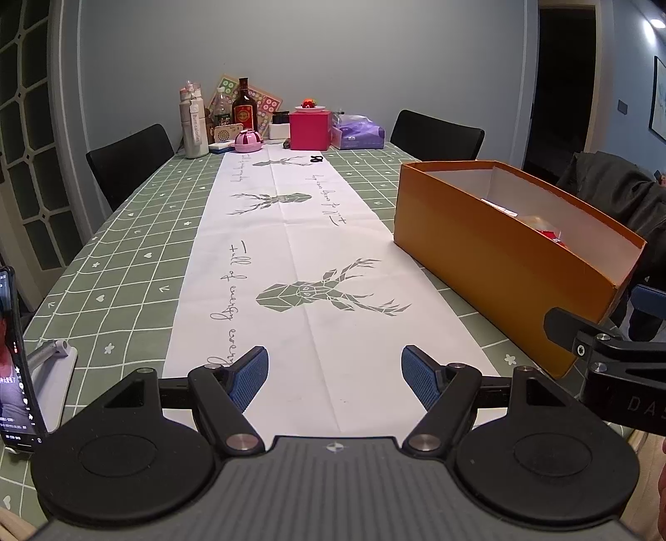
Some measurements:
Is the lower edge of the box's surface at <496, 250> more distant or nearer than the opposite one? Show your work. Normal (right, down, forward): [-0.89, 0.24, -0.39]
Result: more distant
